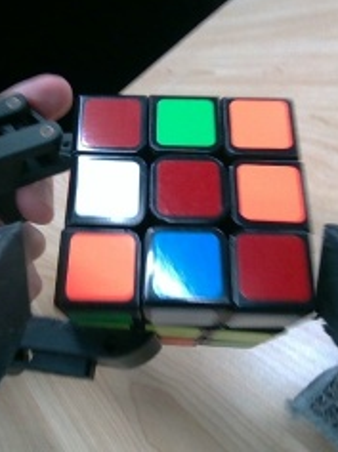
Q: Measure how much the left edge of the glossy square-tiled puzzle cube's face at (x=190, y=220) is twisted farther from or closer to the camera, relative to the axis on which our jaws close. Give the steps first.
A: Normal (right, down, forward): (0.05, -0.39, -0.92)
Line between the fingertips: (1.00, 0.00, 0.08)
Result: Farther from the camera by 1 degree
